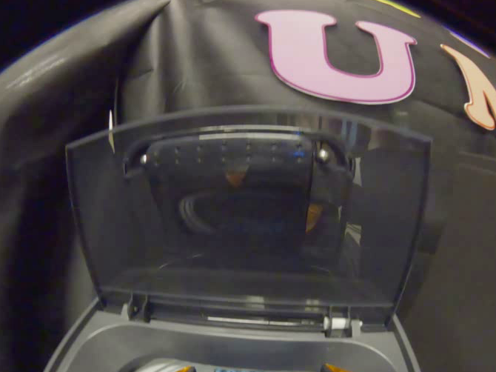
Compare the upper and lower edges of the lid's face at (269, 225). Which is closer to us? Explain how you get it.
Normal (right, down, forward): (-0.13, 0.13, -0.98)
Result: upper

